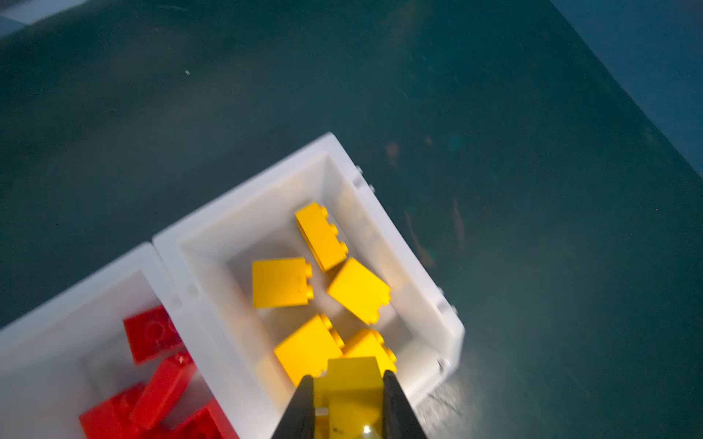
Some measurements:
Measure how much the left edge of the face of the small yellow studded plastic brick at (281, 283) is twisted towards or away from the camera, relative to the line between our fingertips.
towards by 3 degrees
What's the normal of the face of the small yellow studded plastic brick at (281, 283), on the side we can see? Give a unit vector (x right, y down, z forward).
(0.08, -0.24, -0.97)
